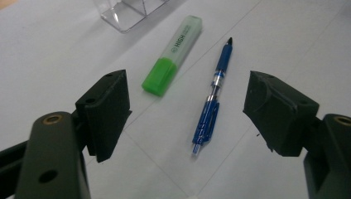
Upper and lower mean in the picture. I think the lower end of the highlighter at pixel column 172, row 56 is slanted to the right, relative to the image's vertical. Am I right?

No

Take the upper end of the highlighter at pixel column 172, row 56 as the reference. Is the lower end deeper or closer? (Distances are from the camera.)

Closer

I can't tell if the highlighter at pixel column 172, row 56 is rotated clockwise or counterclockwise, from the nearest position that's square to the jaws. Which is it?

CW

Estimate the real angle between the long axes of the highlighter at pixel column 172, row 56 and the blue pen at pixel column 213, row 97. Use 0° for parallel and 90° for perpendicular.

9°

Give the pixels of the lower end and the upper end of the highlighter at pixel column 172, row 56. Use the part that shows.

column 149, row 93 and column 198, row 17

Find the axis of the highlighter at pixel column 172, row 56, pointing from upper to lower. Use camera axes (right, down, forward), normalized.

[-0.46, 0.81, -0.36]

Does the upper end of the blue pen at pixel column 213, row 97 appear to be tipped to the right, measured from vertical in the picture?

Yes

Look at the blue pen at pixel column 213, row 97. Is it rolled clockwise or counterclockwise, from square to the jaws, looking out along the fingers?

CW

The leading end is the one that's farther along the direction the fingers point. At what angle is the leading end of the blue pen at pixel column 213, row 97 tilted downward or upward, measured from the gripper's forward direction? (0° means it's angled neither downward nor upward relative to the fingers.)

Up by 49°

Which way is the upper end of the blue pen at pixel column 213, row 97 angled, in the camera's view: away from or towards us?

Away

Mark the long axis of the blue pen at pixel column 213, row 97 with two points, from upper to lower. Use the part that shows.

column 230, row 37 and column 197, row 155

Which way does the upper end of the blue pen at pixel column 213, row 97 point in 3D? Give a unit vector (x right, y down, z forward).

[0.32, -0.87, 0.38]

